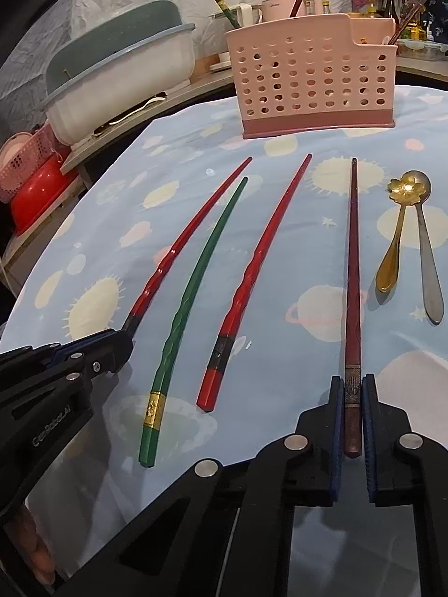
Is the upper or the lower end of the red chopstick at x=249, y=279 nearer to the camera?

Lower.

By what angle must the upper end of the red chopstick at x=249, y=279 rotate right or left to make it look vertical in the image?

Turn it left by 23°.

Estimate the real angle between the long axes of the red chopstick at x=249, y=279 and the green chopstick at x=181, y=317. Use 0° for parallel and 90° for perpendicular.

6°.

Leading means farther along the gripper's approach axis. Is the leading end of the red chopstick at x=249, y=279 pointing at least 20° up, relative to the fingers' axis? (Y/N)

Y

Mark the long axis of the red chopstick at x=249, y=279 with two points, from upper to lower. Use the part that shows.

x=310, y=154 and x=203, y=411

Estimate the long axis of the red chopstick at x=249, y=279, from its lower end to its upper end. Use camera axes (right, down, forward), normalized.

[0.35, -0.80, 0.49]

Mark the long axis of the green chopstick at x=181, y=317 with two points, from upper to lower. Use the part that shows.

x=246, y=177 and x=145, y=466

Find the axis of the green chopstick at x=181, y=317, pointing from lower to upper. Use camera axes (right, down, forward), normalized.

[0.26, -0.80, 0.54]

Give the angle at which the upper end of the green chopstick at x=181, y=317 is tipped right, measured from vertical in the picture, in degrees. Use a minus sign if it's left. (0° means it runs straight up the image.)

19

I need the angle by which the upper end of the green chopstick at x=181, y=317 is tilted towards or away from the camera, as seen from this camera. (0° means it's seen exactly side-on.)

Away by 35°.

